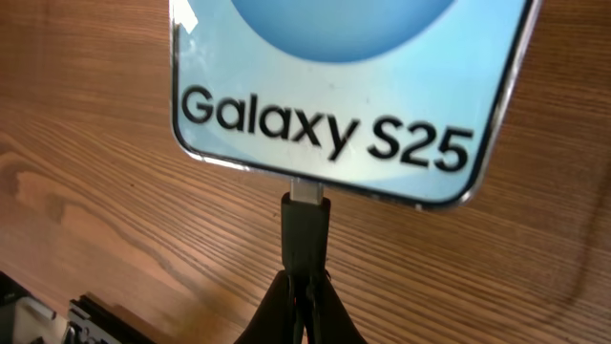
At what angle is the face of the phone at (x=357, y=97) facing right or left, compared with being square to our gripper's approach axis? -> left by 15 degrees
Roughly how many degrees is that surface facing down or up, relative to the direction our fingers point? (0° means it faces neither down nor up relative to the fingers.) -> up by 10 degrees
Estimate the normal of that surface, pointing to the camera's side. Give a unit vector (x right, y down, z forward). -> (-0.25, 0.24, -0.94)
